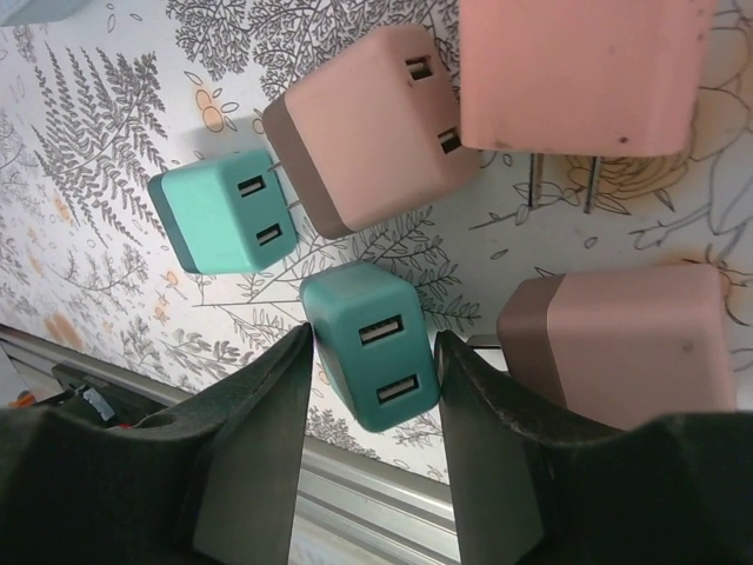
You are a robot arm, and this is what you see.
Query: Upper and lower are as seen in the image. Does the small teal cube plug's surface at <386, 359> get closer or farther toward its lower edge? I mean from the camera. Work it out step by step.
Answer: Normal (right, down, forward): [0.24, 0.21, -0.95]
Result: Farther
